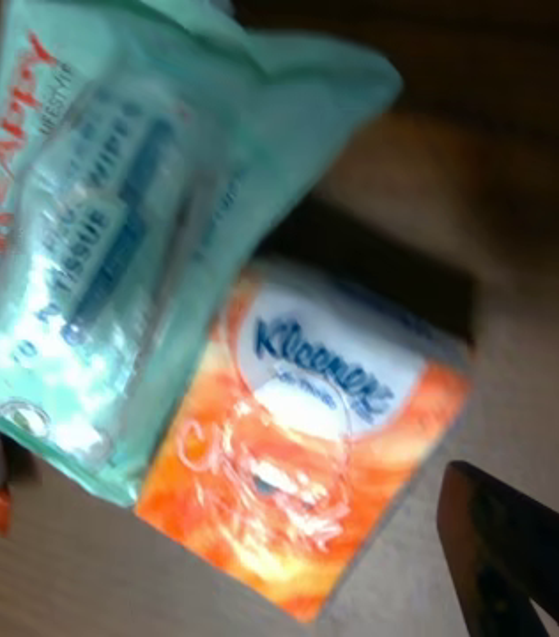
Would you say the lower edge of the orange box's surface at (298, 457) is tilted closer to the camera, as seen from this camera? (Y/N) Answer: N
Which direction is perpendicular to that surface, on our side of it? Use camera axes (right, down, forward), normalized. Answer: x=-0.23, y=0.27, z=-0.94
